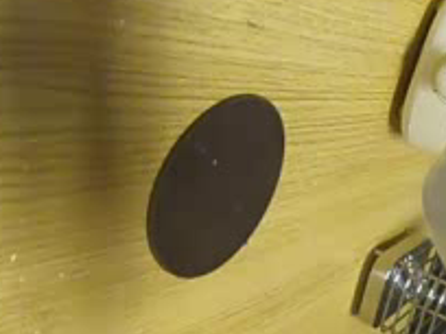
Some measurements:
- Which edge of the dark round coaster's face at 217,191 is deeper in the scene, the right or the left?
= the right edge
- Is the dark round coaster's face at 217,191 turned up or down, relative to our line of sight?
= down
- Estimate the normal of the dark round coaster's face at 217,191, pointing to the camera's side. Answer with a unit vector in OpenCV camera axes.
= x=0.74, y=0.36, z=-0.57
